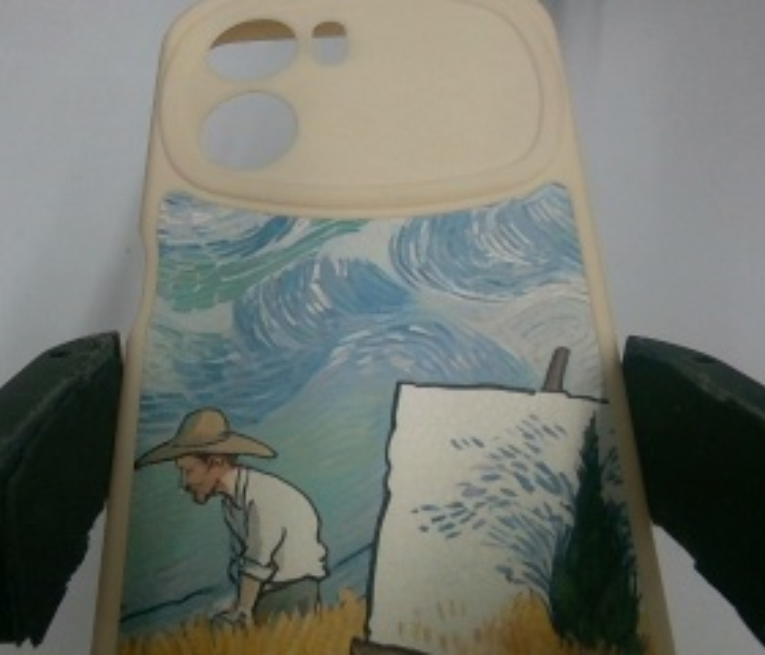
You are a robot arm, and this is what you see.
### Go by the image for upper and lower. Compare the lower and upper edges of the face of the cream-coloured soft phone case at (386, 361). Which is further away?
Upper

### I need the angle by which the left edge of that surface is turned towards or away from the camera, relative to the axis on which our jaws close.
1° away

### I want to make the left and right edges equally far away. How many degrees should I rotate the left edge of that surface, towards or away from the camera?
Turn it 5° away from the camera

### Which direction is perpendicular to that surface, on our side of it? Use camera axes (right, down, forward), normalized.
x=0.08, y=-0.38, z=-0.92

